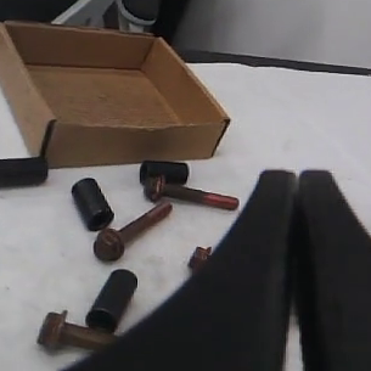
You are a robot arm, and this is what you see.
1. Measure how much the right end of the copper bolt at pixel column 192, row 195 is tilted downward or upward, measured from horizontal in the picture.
Down by 12°
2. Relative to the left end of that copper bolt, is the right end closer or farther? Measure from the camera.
Farther
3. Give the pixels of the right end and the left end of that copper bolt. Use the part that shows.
column 238, row 205 and column 144, row 185
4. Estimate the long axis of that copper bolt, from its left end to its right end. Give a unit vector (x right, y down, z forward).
[0.92, 0.22, 0.34]
